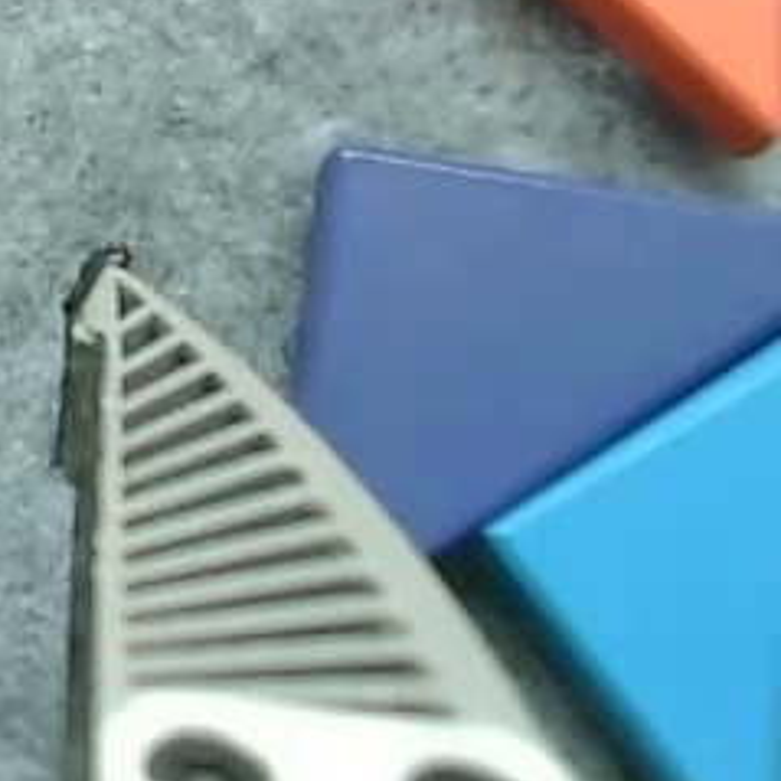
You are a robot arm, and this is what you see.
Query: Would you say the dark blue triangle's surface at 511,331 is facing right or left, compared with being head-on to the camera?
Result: Right.
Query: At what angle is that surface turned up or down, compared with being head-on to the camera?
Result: 7° up.
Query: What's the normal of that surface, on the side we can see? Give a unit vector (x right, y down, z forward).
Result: (0.20, -0.07, -0.98)
